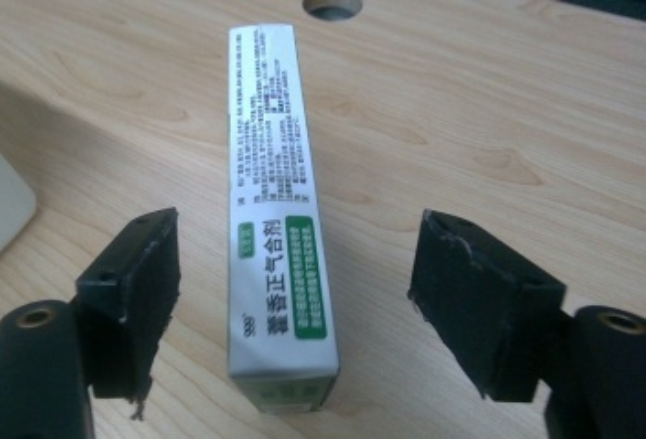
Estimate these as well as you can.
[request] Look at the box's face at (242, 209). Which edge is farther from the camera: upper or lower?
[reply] upper
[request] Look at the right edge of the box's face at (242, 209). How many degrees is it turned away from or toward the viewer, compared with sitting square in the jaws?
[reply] 3° toward
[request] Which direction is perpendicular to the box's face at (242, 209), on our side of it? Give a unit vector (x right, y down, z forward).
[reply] [0.09, -0.51, -0.85]
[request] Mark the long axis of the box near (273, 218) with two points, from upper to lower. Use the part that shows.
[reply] (259, 24) and (287, 411)
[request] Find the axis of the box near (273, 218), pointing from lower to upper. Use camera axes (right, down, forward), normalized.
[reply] [-0.12, -0.86, 0.50]
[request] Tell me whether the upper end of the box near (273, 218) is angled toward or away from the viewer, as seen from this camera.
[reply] away
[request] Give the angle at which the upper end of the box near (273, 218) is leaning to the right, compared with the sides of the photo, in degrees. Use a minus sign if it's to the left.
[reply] -4
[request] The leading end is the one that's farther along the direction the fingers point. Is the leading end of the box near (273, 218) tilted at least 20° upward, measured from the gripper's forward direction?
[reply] yep
